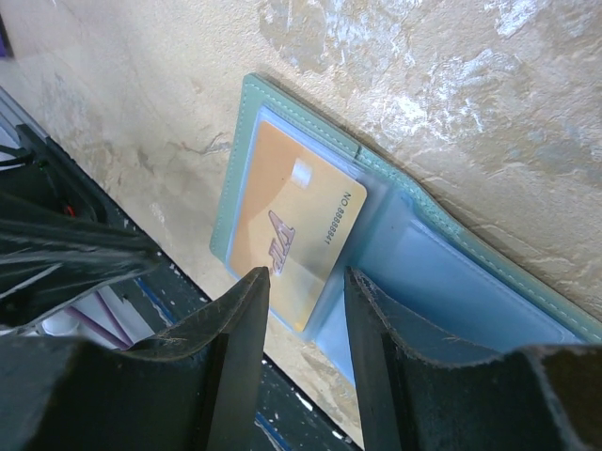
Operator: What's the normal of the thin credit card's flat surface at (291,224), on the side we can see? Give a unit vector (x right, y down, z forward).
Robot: x=-0.66, y=0.32, z=-0.68
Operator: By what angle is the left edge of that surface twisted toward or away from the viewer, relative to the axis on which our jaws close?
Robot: Away by 40 deg.
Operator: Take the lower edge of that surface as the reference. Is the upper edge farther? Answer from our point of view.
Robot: No.
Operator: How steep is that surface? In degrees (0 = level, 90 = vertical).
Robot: 2 deg.
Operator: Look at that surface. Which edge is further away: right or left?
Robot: Left.
